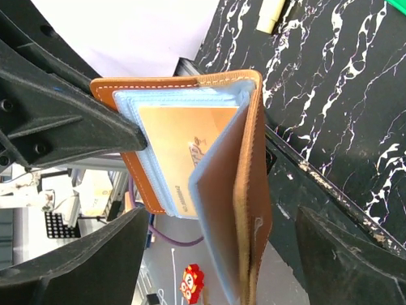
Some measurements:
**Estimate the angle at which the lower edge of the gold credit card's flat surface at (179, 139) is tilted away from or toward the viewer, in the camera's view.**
away from the viewer by 38°

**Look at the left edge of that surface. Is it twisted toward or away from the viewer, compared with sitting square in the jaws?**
away from the viewer

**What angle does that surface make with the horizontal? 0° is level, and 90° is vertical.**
51°

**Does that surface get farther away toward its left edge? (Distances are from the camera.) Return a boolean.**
true

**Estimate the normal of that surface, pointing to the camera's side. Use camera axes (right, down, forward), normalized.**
[-0.37, 0.58, -0.73]

